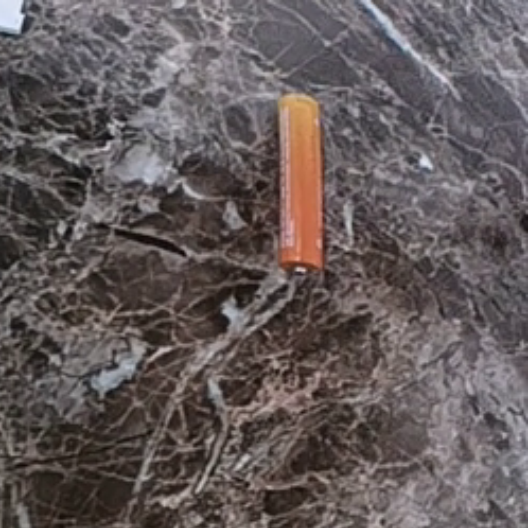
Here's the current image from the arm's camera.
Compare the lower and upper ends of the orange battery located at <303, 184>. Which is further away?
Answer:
the upper end
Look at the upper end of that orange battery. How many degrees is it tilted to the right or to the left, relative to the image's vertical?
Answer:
1° to the left
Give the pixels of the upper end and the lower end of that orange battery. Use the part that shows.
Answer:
<299, 96> and <302, 271>
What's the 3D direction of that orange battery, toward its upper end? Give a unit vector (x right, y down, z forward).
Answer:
(0.07, -0.96, 0.28)
